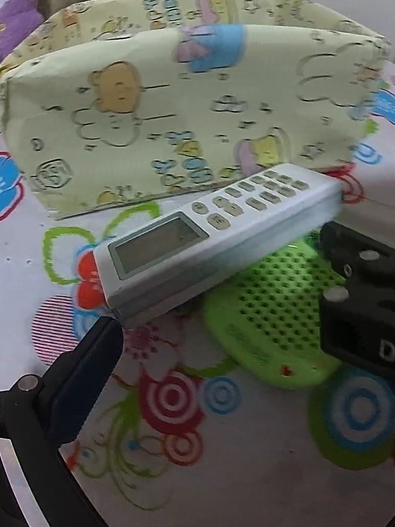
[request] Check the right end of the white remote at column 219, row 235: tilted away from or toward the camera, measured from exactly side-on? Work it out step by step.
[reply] Ends: right column 336, row 174; left column 104, row 297
Axis, left to right (right, down, forward): [0.87, -0.48, 0.14]
Result: Away.
